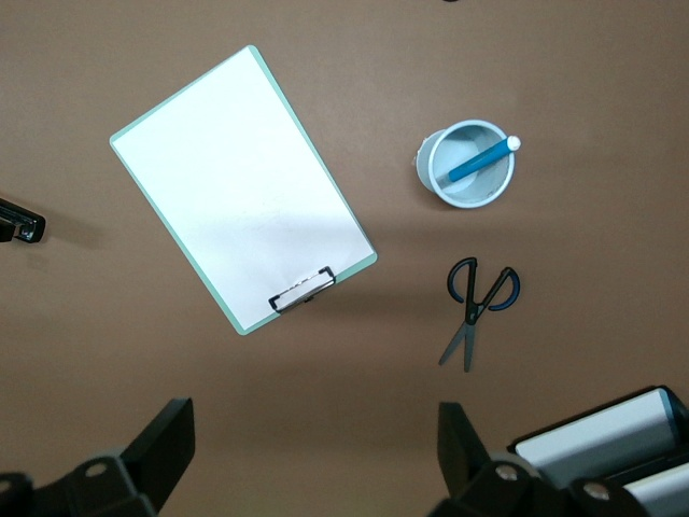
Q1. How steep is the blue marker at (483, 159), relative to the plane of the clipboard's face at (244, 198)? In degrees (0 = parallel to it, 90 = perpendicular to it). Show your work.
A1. Ends: right (519, 139); left (449, 178)
Axis, left to right (right, down, forward): x=0.43, y=-0.19, z=-0.88
Other normal: x=-0.02, y=0.21, z=-0.98
Result: 54 deg.

